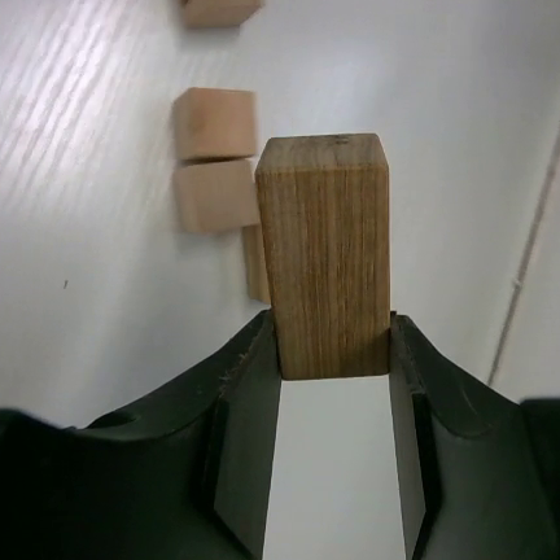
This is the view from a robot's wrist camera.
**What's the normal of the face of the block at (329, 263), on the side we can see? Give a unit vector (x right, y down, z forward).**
x=-0.09, y=0.49, z=-0.87

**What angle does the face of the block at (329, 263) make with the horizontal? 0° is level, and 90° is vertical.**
37 degrees

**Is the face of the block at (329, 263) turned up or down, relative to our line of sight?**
Down

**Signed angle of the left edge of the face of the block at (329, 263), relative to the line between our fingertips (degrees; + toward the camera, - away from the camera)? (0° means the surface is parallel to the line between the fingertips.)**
2

